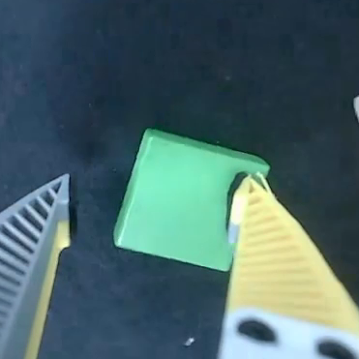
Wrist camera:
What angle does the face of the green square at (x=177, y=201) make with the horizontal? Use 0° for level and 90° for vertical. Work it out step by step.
Normal (right, down, forward): (0.10, 0.33, -0.94)
Up: (0.04, 0.40, -0.92)
Result: 5 degrees
